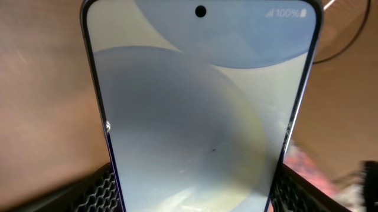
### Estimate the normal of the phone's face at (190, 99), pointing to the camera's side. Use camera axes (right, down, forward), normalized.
[-0.04, 0.43, -0.90]

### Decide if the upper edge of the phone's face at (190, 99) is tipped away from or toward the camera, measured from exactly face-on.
toward

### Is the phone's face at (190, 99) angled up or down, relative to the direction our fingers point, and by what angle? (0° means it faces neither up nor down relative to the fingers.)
0 degrees

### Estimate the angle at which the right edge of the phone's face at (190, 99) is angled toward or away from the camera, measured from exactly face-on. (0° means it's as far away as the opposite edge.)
2 degrees toward

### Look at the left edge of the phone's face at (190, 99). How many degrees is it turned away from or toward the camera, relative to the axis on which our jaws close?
2 degrees away

